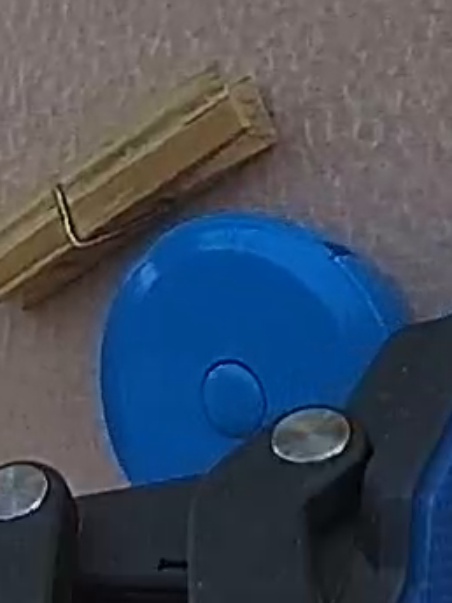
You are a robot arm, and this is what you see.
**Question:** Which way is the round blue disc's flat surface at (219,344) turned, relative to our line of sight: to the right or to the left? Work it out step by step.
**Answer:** Normal (right, down, forward): x=-0.54, y=-0.01, z=-0.84
Result: left

